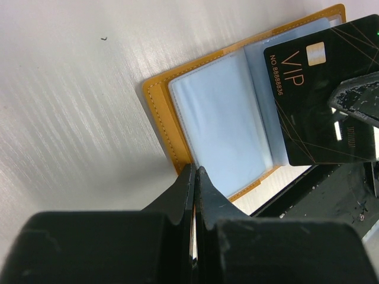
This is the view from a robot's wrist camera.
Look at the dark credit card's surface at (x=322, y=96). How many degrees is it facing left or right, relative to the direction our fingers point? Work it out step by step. Normal (right, down, forward): (-0.52, 0.47, -0.71)
Fingers: (0.02, -0.76, 0.65)
Result: 31° left
